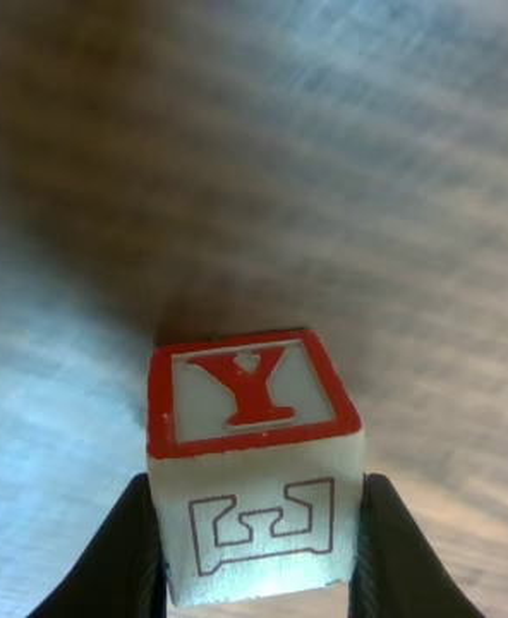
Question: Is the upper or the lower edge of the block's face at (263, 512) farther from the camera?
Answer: Lower.

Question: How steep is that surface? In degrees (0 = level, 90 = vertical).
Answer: 7 degrees.

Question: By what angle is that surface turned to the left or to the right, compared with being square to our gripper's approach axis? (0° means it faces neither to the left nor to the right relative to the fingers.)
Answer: Right by 6 degrees.

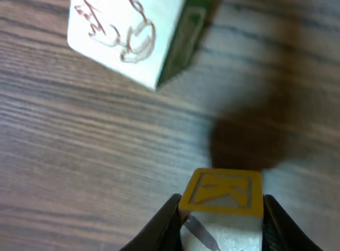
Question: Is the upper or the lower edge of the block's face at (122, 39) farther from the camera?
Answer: Lower.

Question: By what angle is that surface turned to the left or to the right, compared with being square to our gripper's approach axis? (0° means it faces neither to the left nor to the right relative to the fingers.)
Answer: Left by 9 degrees.

